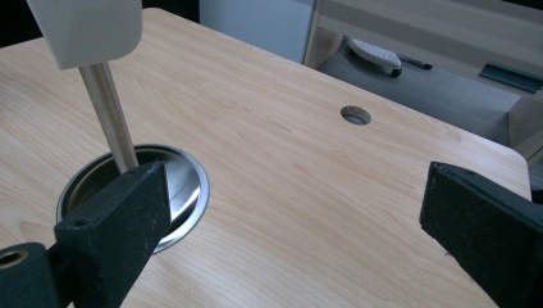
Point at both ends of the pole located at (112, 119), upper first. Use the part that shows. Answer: (92, 64) and (130, 170)
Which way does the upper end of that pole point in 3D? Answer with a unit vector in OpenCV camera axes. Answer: x=0.09, y=-0.73, z=-0.67
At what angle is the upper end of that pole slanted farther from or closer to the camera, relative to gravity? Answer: farther from the camera by 3°
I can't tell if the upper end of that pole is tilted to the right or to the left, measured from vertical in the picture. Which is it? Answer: to the left
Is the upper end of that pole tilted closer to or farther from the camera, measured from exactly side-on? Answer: closer to the camera
